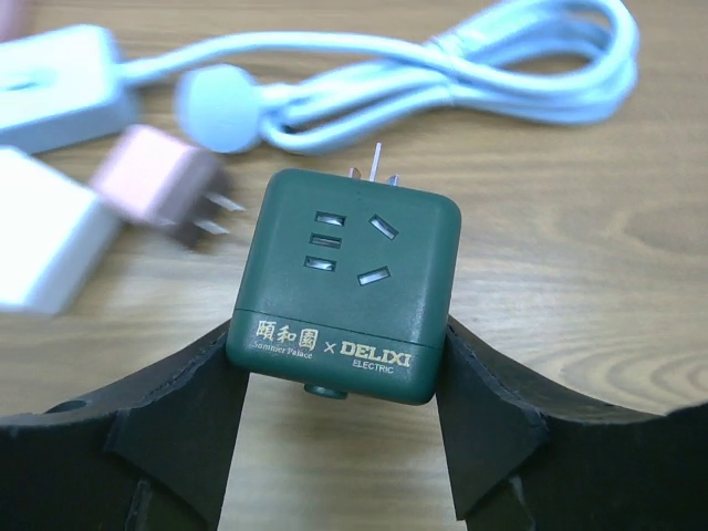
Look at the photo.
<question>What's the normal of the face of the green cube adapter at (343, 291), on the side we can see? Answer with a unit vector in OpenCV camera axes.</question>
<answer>[-0.01, -0.19, -0.98]</answer>
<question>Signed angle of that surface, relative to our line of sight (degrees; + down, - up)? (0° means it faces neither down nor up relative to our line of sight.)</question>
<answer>-7</answer>
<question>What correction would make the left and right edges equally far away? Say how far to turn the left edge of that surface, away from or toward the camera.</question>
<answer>turn it toward the camera by 2°</answer>
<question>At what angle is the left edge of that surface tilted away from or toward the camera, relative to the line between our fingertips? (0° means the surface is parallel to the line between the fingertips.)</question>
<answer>0°</answer>
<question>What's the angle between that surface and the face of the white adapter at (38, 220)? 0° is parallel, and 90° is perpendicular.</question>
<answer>2°</answer>
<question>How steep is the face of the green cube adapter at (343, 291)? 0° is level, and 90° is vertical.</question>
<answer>3°</answer>
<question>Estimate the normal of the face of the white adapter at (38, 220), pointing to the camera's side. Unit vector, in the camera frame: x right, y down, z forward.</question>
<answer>[0.02, -0.22, -0.98]</answer>
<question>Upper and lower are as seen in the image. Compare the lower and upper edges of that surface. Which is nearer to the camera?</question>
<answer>the lower edge</answer>
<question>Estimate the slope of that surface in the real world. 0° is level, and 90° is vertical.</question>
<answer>2°</answer>
